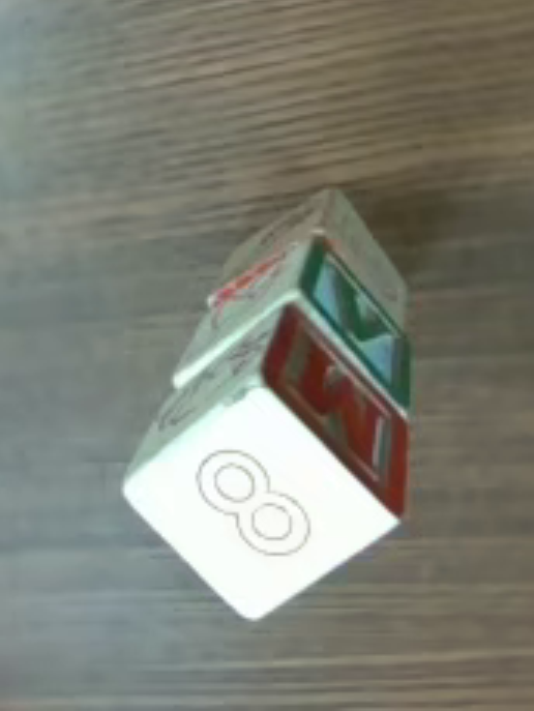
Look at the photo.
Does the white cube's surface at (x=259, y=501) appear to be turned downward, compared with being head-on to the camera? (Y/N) Y
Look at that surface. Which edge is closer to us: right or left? right
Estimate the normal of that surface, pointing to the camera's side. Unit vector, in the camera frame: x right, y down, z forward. (-0.18, 0.45, -0.88)
